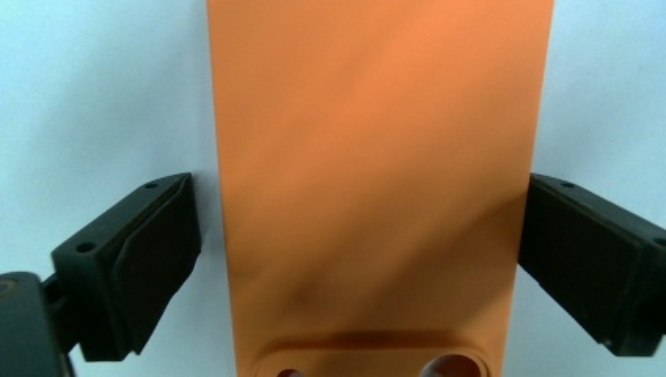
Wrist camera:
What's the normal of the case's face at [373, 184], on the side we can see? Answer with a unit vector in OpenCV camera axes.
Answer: x=0.01, y=0.25, z=-0.97
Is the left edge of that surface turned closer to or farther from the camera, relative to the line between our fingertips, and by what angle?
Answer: 1° closer
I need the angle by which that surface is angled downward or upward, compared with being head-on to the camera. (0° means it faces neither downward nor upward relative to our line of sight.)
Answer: 14° down
